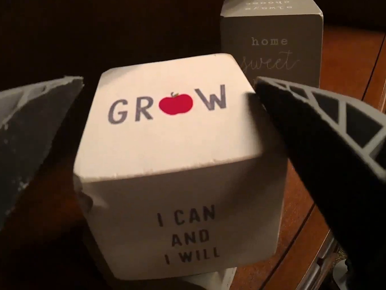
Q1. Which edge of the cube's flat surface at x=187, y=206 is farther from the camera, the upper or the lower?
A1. The lower edge

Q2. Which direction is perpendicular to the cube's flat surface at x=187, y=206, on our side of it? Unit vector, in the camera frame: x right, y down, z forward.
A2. [0.17, 0.66, -0.74]

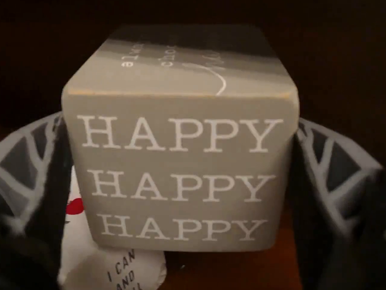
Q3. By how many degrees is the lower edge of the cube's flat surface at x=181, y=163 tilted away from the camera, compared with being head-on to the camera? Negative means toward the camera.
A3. 40

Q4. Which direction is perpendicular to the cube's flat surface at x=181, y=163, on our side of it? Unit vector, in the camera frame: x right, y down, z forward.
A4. [0.01, 0.60, -0.80]

